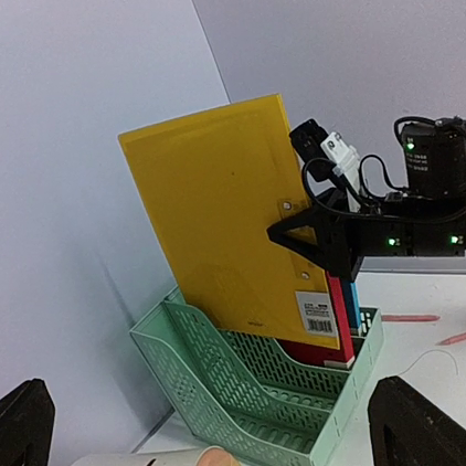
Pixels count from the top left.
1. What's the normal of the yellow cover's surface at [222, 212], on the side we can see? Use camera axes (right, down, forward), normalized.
[-0.50, 0.50, -0.71]
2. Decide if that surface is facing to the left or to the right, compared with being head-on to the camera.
left
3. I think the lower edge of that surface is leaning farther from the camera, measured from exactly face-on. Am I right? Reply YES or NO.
YES
